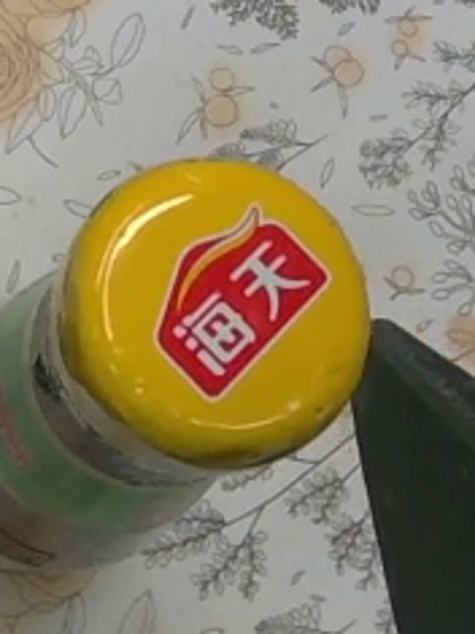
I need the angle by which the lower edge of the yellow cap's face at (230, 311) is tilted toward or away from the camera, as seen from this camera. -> 15 deg toward
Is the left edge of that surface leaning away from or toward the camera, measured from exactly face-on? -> toward
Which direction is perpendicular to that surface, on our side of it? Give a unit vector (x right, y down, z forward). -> (0.29, -0.24, -0.93)
